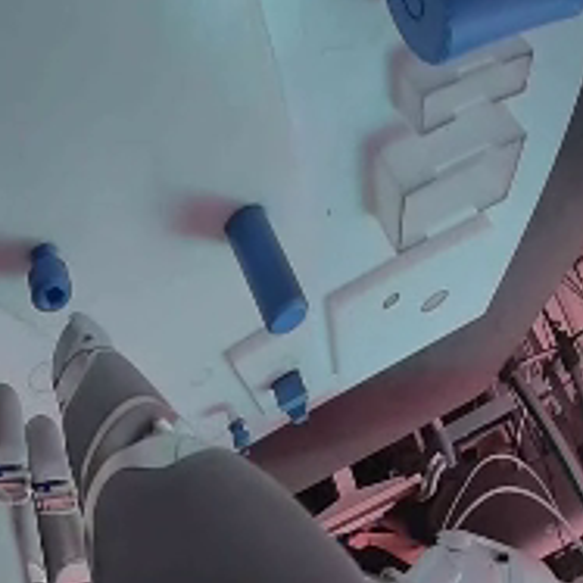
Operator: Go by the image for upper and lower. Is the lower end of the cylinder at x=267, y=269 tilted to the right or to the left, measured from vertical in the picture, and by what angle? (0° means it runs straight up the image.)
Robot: 26° right.
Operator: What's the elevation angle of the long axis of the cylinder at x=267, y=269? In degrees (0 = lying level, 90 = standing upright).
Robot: 88°.
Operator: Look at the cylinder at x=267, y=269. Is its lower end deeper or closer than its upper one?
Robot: Closer.
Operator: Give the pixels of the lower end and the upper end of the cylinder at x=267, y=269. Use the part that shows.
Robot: x=295, y=327 and x=238, y=211
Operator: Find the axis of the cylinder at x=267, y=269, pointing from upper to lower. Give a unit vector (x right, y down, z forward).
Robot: (0.45, 0.75, -0.49)
